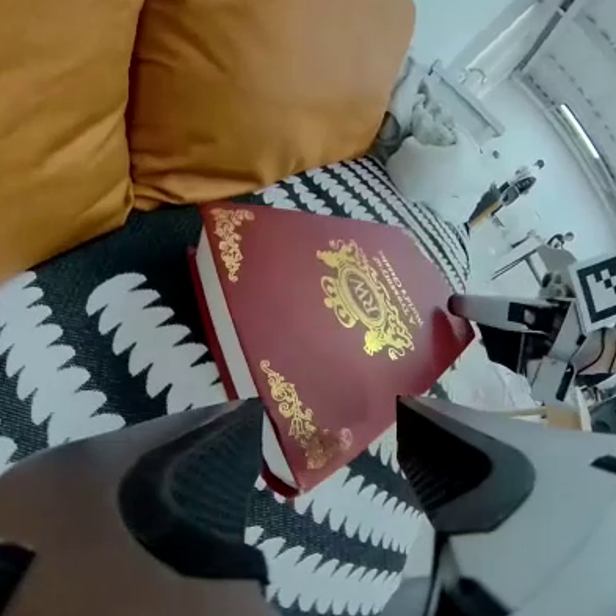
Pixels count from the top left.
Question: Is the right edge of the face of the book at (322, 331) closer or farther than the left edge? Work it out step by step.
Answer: Normal (right, down, forward): x=0.47, y=-0.46, z=-0.76
Result: farther

